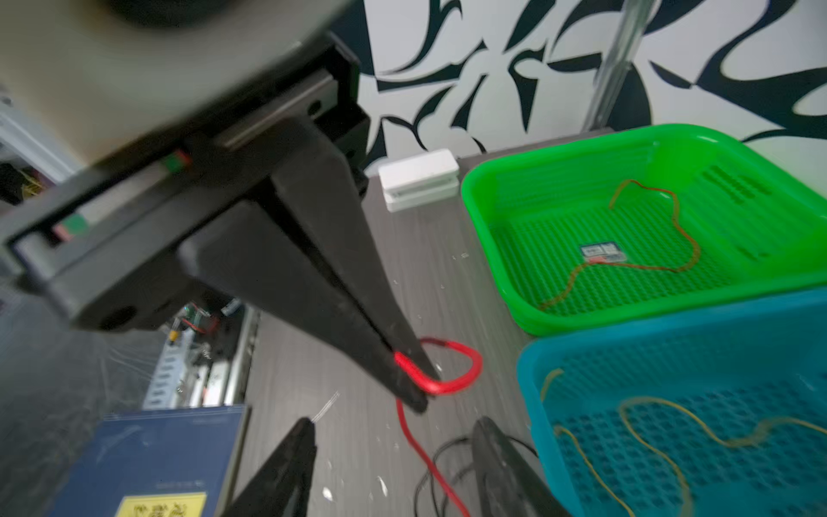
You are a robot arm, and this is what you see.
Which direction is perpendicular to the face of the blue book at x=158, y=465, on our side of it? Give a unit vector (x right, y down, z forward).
(-0.06, -0.64, -0.77)

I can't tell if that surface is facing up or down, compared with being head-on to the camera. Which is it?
up

